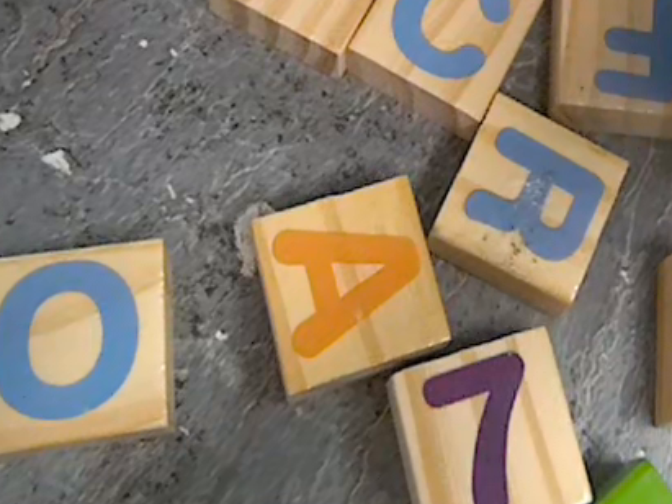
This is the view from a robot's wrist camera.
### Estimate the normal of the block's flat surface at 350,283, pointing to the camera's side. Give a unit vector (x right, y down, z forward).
(0.03, -0.22, -0.97)

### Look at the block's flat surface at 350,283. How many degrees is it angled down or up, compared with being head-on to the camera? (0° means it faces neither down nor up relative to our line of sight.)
11° up

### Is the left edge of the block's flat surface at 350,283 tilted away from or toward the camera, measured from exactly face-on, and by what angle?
2° toward

